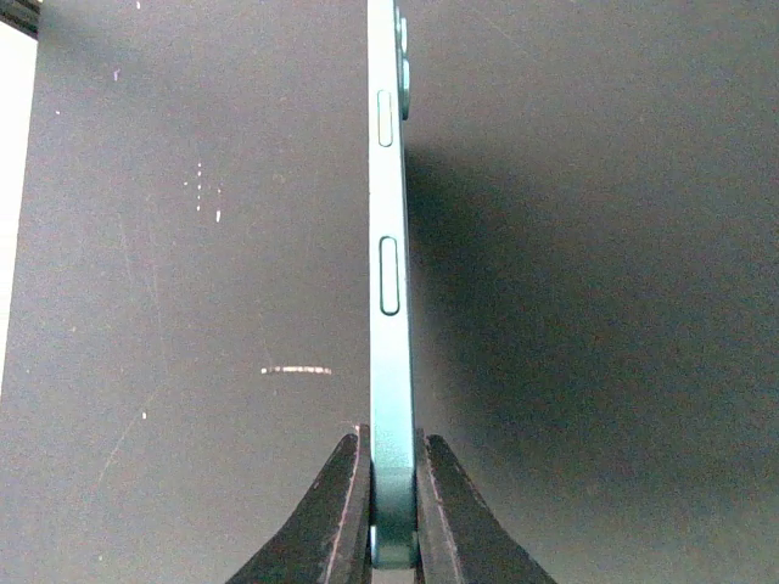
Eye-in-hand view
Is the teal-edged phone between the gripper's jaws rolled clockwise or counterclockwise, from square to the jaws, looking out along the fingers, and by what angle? CCW by 2 degrees
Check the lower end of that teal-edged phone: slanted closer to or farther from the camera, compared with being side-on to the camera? Closer
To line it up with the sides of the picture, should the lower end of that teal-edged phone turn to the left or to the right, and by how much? Turn it left by 1 degree
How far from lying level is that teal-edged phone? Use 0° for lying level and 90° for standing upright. 5 degrees
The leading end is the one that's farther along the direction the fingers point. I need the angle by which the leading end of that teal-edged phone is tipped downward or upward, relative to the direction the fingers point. Up by 47 degrees
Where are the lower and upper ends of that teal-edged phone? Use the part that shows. (394, 567) and (386, 0)
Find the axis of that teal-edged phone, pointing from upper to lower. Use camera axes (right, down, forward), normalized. (0.01, 0.95, -0.31)
